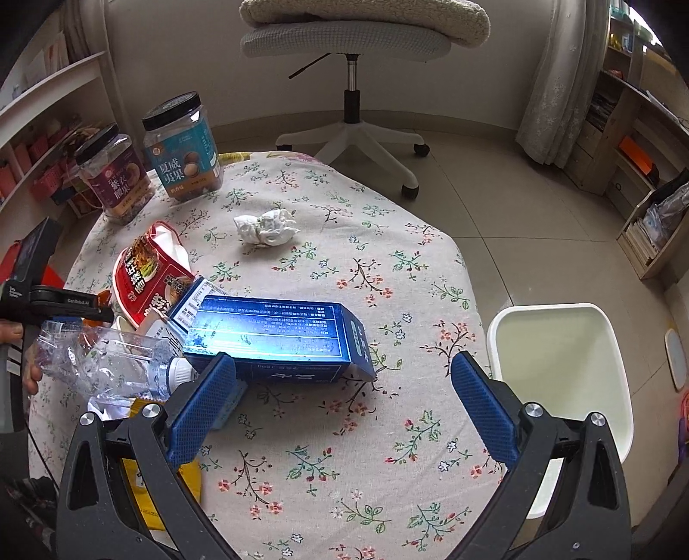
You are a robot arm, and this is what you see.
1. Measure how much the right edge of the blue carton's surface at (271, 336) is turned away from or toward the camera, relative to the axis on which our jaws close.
14° away from the camera
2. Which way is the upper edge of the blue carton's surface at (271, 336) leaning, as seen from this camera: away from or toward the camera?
away from the camera
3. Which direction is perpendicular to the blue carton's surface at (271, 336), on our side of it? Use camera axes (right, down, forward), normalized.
[0.25, -0.74, -0.62]
